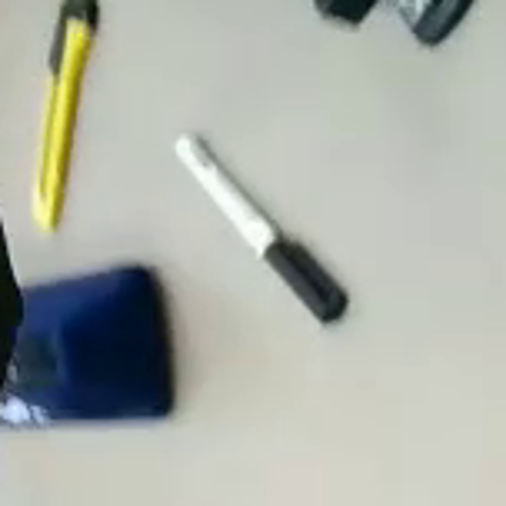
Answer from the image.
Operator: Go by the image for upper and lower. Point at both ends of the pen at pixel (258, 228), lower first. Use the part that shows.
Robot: (340, 316) and (178, 140)
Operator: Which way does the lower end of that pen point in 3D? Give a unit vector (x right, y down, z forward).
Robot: (0.48, 0.55, -0.68)
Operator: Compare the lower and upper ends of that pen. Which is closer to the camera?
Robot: Lower.
